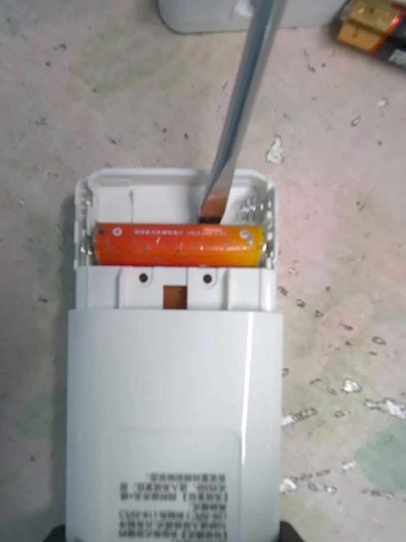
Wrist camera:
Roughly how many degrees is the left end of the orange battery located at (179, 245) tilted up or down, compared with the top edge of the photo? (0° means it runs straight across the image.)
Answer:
Up by 1°.
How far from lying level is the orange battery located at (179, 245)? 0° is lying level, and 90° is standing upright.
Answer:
2°.
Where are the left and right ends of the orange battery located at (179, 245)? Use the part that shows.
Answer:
(93, 244) and (265, 247)
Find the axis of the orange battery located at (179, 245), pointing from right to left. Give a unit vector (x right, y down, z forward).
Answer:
[-1.00, -0.03, -0.06]
